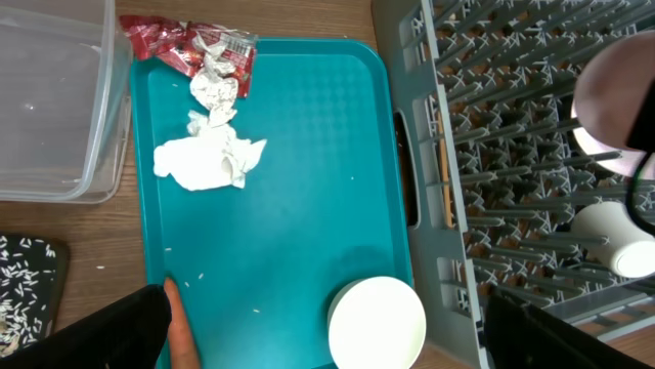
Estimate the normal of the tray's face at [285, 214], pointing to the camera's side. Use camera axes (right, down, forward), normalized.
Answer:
(0.27, -0.08, -0.96)
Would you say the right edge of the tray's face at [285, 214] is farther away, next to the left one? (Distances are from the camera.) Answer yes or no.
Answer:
yes
